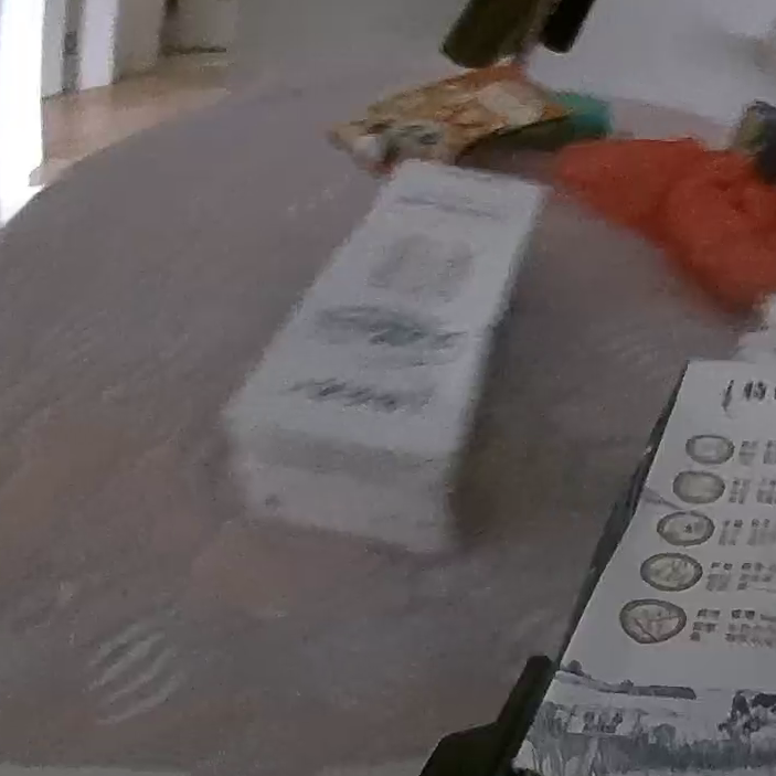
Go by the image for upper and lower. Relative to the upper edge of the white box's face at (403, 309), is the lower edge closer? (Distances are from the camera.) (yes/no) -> yes
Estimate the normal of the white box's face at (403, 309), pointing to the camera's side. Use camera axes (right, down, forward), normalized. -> x=-0.02, y=-0.74, z=-0.67
